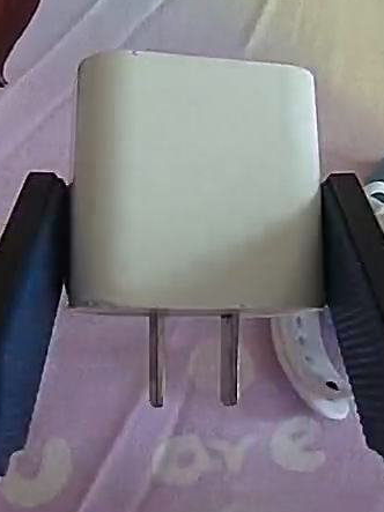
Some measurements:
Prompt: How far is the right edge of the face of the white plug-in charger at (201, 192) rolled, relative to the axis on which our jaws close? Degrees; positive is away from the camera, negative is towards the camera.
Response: 9

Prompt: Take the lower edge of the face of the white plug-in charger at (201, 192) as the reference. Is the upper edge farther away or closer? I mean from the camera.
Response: farther away

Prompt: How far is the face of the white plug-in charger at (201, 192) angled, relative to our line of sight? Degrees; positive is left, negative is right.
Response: -11

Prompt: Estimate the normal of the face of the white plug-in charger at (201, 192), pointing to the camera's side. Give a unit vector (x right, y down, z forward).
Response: (0.17, -0.12, -0.98)

